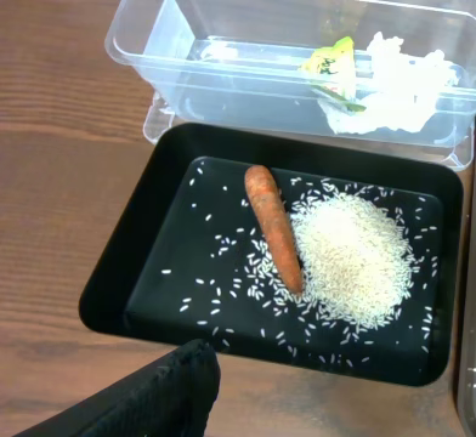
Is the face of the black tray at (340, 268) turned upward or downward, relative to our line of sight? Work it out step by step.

Normal (right, down, forward): x=-0.25, y=-0.42, z=-0.87
Result: Up

